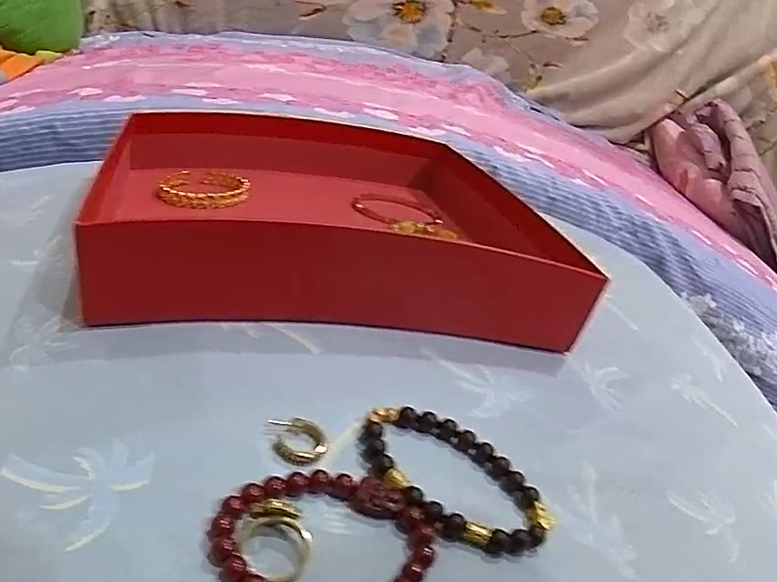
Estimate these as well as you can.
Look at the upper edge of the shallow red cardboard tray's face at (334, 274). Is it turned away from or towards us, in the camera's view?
Towards us

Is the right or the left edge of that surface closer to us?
The left edge

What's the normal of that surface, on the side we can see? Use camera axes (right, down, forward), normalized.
(0.25, 0.52, -0.82)

